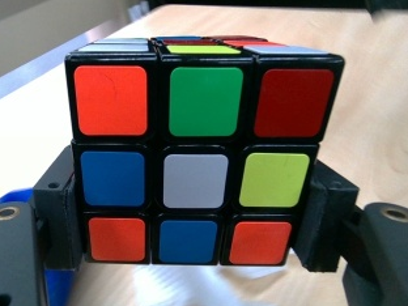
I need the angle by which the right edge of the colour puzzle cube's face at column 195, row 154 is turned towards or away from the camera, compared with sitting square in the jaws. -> 2 degrees towards
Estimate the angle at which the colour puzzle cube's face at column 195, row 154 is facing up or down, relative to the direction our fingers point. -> 5 degrees down
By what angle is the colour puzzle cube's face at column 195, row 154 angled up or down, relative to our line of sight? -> 23 degrees down
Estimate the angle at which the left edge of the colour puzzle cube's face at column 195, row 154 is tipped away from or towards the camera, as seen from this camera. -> 7 degrees towards
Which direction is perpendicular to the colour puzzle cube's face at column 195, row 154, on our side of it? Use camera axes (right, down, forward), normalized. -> [0.14, 0.38, -0.91]
